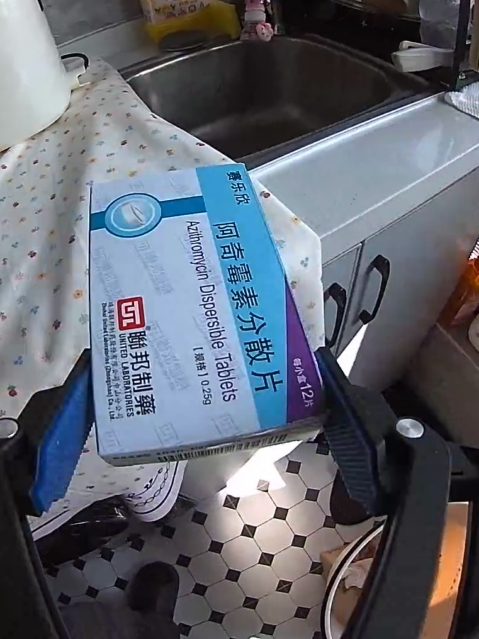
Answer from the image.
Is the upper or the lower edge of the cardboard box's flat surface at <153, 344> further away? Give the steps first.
Normal (right, down, forward): (0.03, -0.43, -0.90)
Result: upper
